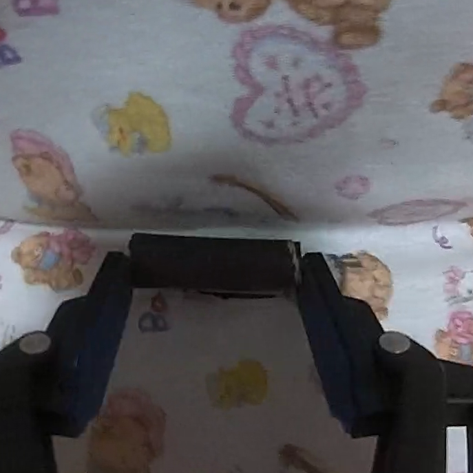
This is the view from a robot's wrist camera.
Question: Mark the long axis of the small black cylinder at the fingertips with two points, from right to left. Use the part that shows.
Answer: (299, 267) and (127, 262)

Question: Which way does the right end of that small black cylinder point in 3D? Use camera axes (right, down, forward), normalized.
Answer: (1.00, 0.02, -0.02)

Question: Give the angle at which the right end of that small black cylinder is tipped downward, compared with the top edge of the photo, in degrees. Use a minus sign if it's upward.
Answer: 2

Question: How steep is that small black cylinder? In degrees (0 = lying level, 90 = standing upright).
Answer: 2 deg

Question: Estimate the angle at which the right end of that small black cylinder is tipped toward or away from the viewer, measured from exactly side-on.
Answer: toward the viewer by 4 deg

